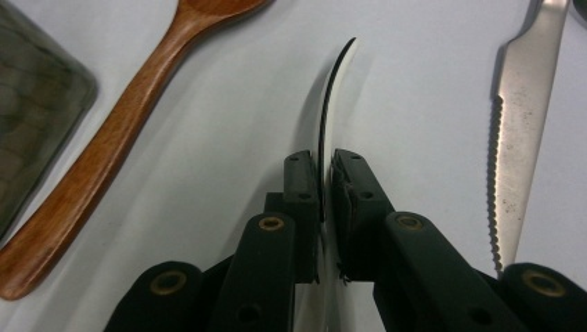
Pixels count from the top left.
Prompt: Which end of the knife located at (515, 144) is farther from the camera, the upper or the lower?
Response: upper

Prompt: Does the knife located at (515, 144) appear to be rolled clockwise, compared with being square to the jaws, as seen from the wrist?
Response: yes

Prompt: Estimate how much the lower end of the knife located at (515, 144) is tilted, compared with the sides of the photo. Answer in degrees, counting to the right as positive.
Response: -8

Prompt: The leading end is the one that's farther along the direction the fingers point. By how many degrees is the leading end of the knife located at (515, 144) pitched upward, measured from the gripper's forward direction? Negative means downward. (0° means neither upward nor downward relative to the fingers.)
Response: 61

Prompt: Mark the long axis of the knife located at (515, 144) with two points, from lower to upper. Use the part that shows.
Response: (497, 271) and (536, 1)

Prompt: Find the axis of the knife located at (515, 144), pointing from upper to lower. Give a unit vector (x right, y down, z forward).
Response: [-0.27, 0.95, -0.19]

